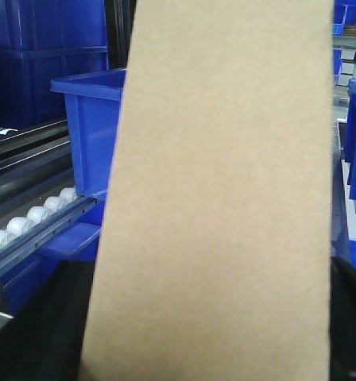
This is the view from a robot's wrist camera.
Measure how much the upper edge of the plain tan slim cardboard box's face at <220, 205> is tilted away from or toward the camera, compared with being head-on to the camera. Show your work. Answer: Normal (right, down, forward): [-0.14, -0.13, -0.98]
Result: away from the camera by 5°
